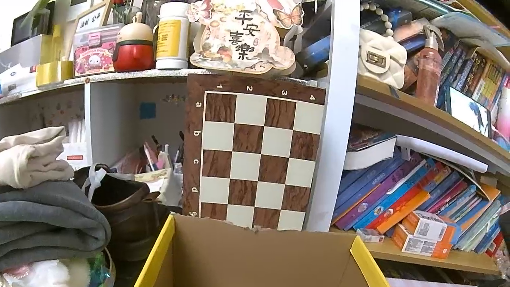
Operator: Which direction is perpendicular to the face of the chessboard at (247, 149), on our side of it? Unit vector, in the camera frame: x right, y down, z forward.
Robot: x=0.06, y=0.16, z=-0.99
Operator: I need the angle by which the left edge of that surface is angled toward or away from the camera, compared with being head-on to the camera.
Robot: toward by 2 deg
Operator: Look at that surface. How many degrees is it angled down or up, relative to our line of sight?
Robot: down by 10 deg
